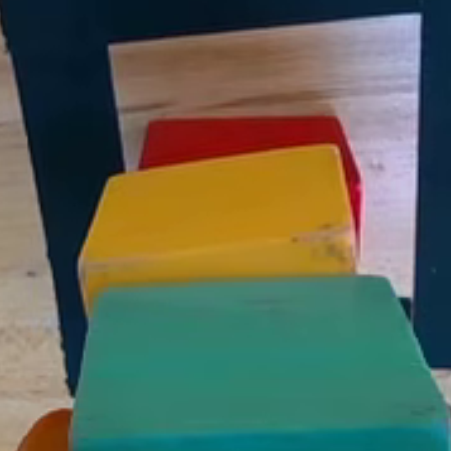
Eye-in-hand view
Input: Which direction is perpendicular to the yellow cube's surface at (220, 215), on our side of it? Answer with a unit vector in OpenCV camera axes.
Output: [-0.12, -0.90, -0.42]
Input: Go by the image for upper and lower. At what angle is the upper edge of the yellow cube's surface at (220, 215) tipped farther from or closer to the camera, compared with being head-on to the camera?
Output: 65 degrees farther
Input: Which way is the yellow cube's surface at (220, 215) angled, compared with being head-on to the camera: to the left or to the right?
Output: left
